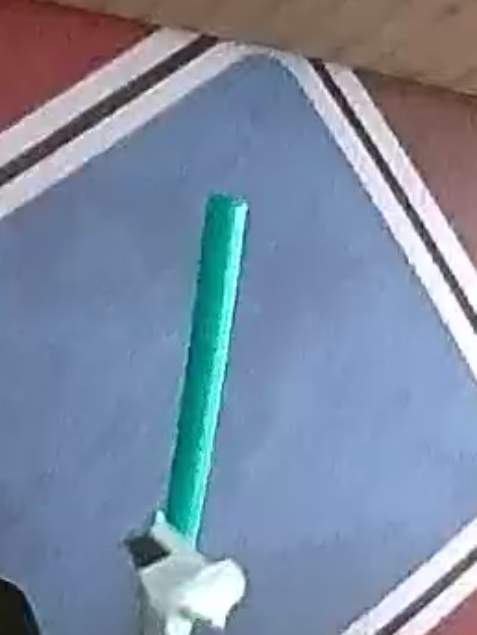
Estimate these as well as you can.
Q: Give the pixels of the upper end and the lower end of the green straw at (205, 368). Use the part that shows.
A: (227, 194) and (176, 541)
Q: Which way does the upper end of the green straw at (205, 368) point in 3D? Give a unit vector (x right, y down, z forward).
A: [0.13, -0.93, -0.35]
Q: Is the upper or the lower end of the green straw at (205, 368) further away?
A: The lower end.
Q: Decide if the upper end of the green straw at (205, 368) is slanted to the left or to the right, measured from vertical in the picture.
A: To the right.
